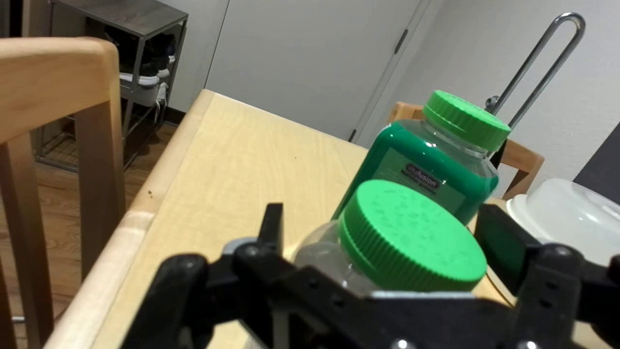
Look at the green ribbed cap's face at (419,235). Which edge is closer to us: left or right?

the left edge

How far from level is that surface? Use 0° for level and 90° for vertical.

5 degrees

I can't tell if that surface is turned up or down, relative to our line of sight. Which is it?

up

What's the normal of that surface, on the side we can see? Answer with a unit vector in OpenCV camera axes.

[0.31, -0.81, -0.49]

